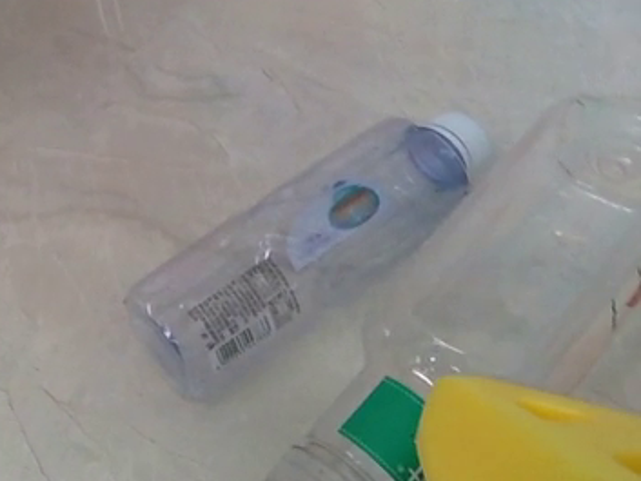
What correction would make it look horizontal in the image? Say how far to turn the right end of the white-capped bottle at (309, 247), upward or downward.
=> Turn it 37° downward
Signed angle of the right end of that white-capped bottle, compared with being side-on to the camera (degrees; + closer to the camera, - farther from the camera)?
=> -34
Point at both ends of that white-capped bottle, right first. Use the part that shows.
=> (475, 123) and (157, 361)
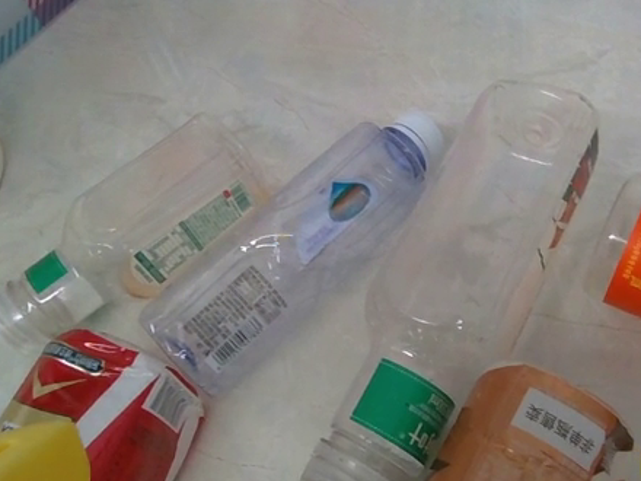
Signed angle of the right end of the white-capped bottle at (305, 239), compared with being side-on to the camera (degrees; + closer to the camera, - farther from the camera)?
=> -24
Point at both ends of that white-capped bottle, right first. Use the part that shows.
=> (430, 118) and (176, 364)
